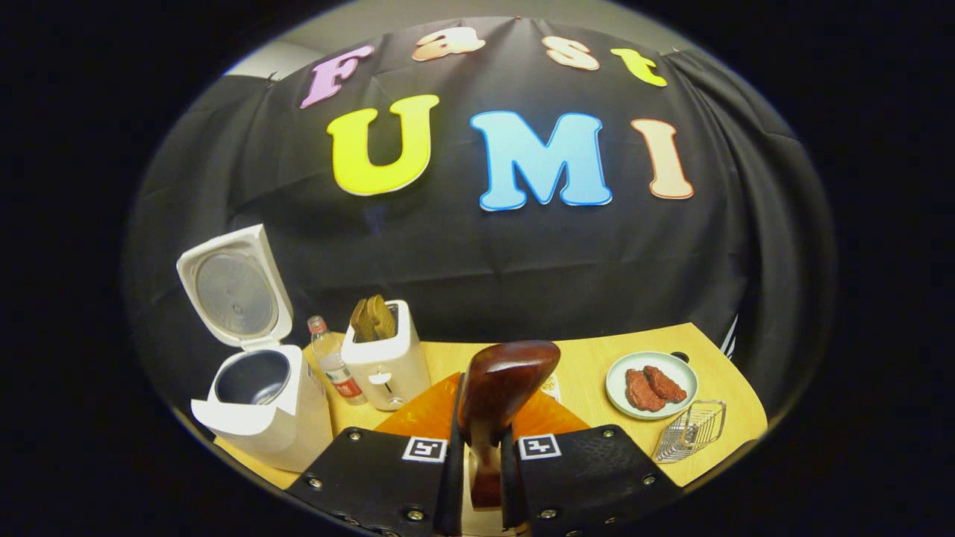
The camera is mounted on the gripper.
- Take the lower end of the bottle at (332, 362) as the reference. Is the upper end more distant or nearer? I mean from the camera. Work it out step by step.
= Ends: upper (311, 317); lower (358, 405)
Axis, lower to upper (right, down, forward): [-0.12, -0.97, -0.21]
Result: nearer
